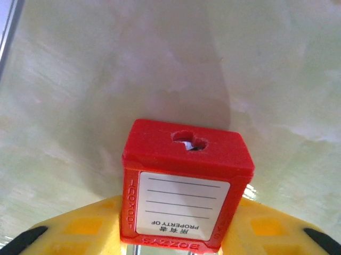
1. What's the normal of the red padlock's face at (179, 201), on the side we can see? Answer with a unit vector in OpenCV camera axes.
(-0.03, 0.45, -0.89)
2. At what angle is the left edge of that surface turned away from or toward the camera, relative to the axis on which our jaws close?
1 deg away
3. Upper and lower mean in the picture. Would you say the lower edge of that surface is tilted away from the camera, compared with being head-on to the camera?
Yes
